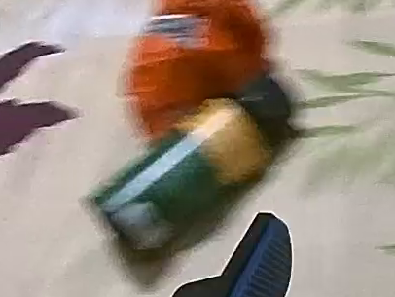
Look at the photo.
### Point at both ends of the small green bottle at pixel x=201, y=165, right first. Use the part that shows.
x=290, y=97 and x=113, y=234

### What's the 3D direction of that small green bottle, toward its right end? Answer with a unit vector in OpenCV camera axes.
[0.79, -0.58, 0.20]

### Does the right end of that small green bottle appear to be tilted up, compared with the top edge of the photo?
yes

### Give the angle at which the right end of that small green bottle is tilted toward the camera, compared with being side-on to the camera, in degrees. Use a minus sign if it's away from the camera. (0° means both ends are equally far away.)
-12

